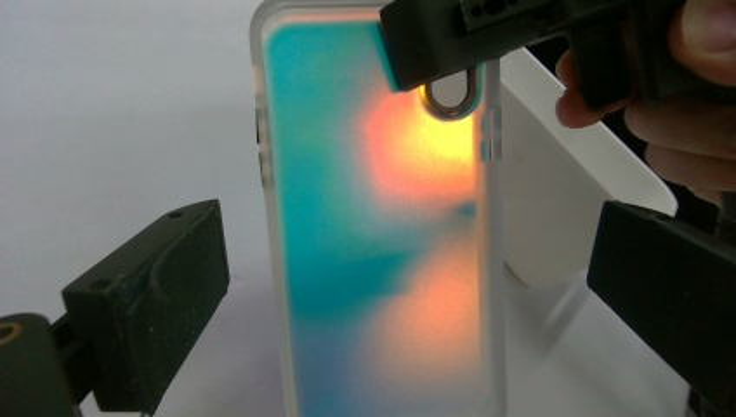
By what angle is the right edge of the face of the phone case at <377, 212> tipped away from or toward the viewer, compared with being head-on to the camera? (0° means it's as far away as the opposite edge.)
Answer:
8 degrees away
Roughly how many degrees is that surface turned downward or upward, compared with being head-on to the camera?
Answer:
6 degrees down
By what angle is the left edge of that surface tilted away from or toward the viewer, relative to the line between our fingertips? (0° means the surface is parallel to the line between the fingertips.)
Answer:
7 degrees toward
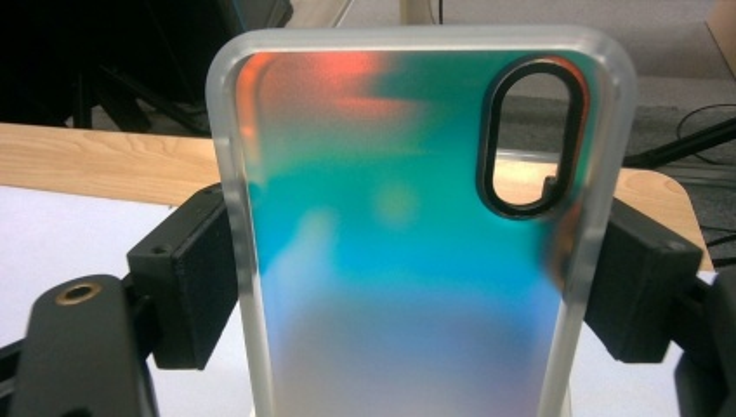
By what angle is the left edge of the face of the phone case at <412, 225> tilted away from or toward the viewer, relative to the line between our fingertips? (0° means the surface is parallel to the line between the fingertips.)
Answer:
4 degrees away
